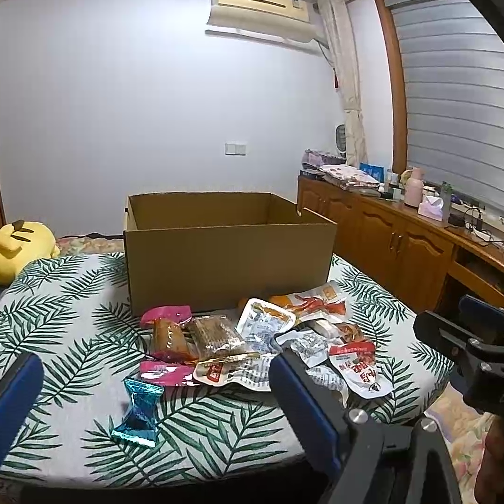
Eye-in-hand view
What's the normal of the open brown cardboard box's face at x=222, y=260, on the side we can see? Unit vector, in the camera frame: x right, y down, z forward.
[0.38, 0.39, -0.84]
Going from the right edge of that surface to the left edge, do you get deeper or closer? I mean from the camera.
closer
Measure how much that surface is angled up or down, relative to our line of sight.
26° down
